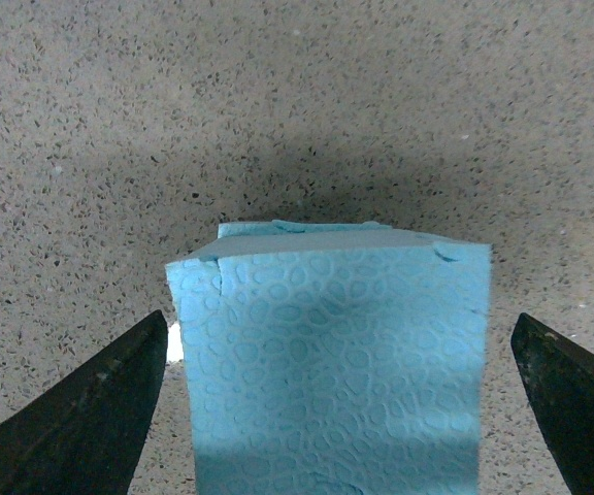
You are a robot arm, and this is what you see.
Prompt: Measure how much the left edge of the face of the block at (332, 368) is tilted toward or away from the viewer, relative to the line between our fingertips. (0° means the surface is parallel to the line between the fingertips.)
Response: 3° toward

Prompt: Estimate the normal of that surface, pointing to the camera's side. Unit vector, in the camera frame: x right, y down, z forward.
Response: x=0.06, y=0.02, z=-1.00

